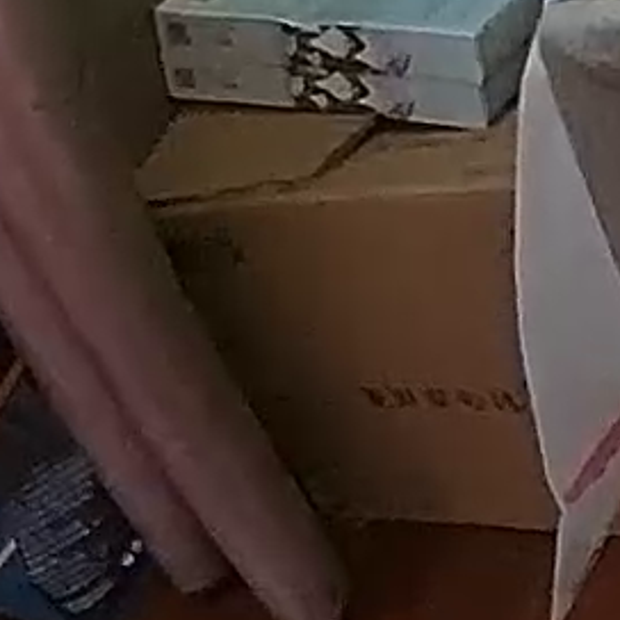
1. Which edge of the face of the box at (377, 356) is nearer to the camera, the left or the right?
The right edge
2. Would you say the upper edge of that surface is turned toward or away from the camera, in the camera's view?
Toward the camera
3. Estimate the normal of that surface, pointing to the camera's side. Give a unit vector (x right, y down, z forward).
(-0.41, 0.73, -0.55)
